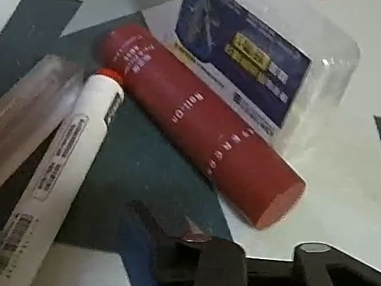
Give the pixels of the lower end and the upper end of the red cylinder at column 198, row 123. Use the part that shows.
column 283, row 216 and column 111, row 31
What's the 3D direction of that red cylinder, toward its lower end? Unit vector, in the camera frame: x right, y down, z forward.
x=0.61, y=0.67, z=-0.42
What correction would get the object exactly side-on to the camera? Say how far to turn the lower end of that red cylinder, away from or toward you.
turn it 27 degrees away from me
